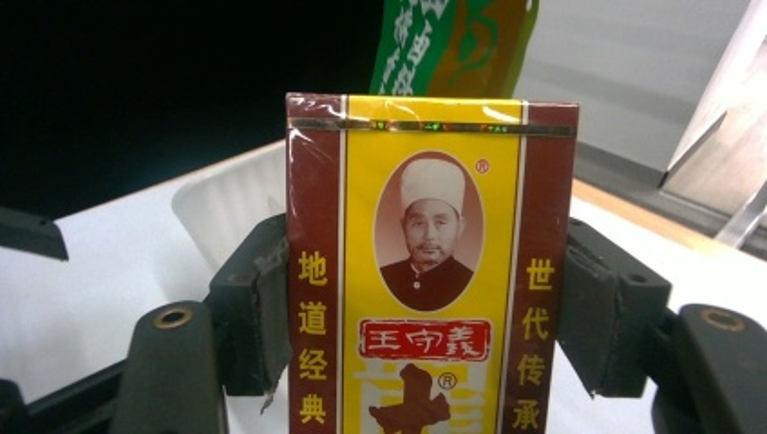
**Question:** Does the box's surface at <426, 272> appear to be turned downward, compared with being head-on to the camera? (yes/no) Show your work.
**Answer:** Normal (right, down, forward): [0.00, 0.15, -0.99]
Result: yes

